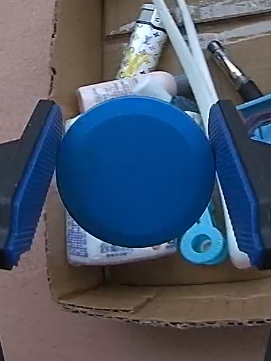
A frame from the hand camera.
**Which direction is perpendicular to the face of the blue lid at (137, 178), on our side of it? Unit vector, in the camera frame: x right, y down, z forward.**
(-0.02, 0.20, -0.98)

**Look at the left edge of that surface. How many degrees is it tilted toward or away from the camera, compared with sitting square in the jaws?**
away from the camera by 1 degree

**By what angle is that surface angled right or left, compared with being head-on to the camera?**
left by 1 degree

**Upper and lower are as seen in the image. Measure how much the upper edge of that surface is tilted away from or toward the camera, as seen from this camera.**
toward the camera by 11 degrees

